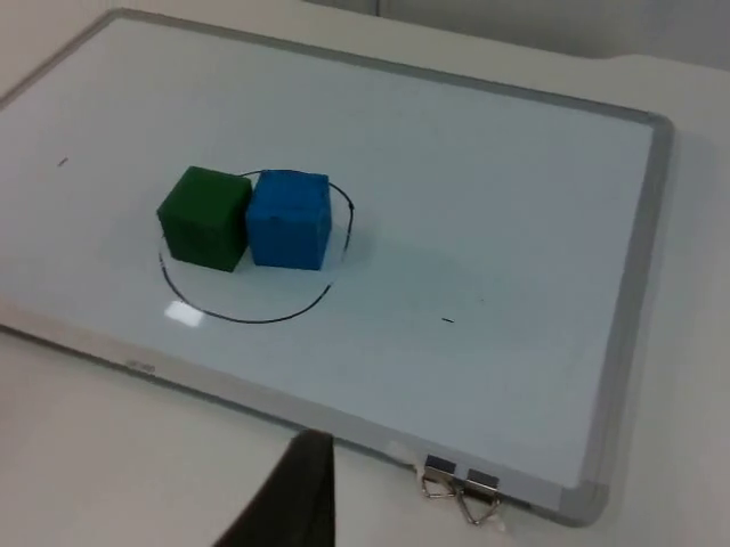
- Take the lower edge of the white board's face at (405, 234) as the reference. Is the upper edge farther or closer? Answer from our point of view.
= Farther.
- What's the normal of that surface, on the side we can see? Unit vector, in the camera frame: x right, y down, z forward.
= x=-0.03, y=-0.67, z=-0.74
